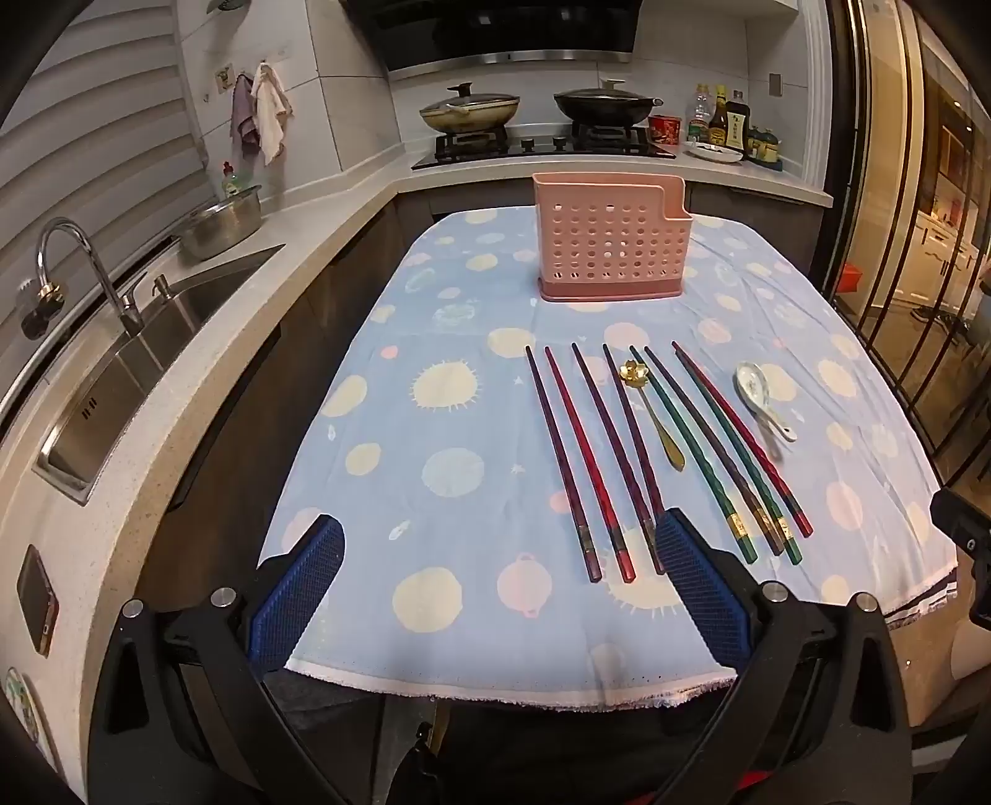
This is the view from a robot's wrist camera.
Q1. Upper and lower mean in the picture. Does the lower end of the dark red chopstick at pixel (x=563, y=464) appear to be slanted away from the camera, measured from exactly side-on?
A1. No

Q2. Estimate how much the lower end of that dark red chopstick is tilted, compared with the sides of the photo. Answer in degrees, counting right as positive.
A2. 17

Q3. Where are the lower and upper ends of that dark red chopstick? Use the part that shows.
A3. (x=597, y=582) and (x=526, y=346)

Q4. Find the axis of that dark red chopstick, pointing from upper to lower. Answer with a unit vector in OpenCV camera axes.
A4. [0.13, 0.70, -0.70]

